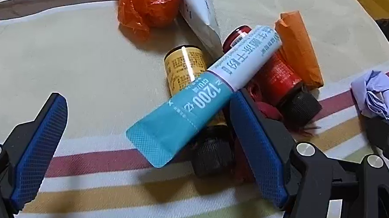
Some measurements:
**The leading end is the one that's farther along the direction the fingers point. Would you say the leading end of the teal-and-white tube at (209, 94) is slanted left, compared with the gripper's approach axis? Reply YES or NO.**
NO

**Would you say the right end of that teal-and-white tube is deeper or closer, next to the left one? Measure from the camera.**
Deeper.

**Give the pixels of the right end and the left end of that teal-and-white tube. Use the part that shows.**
(273, 28) and (139, 154)

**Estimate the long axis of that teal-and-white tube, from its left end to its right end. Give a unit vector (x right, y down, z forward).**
(0.70, -0.65, 0.30)

